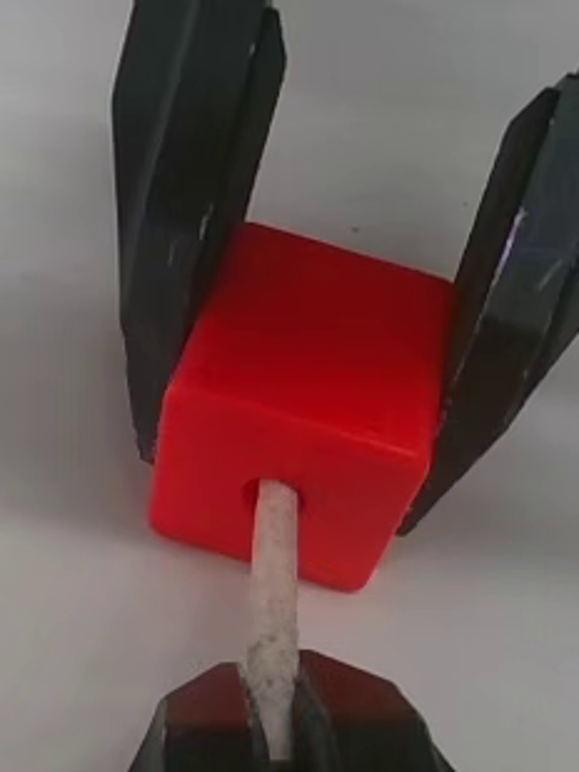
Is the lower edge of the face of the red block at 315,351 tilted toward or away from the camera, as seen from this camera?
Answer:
Toward.
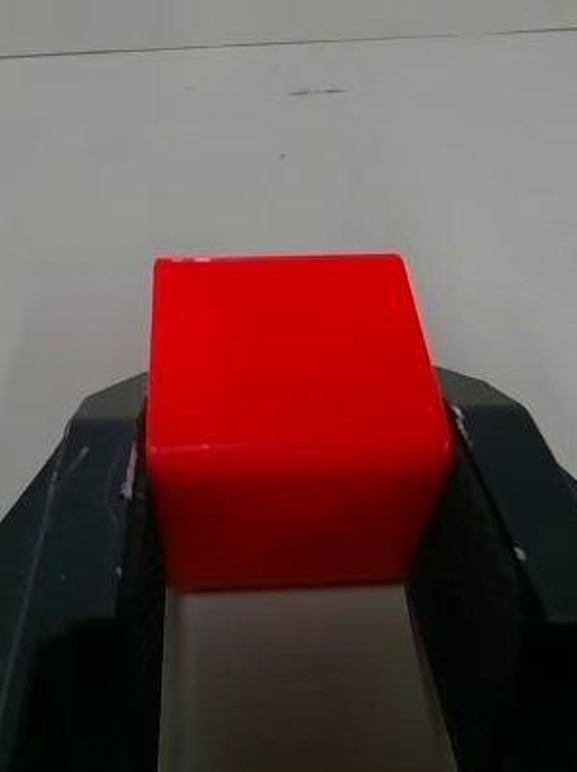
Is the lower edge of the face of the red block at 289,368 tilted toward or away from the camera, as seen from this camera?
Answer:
Toward.
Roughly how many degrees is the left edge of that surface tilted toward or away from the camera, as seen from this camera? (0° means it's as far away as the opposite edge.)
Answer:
Toward by 4 degrees.
